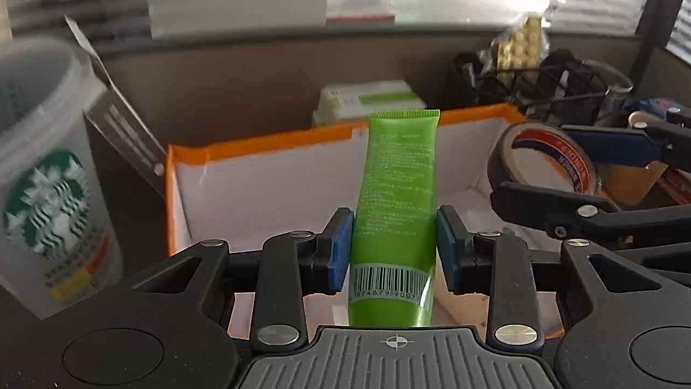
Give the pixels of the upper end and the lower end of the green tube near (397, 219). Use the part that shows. (404, 107) and (389, 330)
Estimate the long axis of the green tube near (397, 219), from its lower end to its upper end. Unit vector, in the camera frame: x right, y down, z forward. x=0.14, y=-0.79, z=0.59
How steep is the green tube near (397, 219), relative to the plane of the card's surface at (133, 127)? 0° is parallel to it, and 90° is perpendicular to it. 25°.
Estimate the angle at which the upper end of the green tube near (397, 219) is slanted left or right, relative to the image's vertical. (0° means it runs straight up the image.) 4° right.
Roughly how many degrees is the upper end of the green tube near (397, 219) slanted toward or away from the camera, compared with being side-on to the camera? 37° away.
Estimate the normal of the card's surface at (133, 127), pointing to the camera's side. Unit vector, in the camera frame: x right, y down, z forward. x=0.83, y=0.42, z=-0.36
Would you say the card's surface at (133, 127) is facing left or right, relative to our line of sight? Right.
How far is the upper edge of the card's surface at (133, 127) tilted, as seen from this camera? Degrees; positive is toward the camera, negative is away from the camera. 25
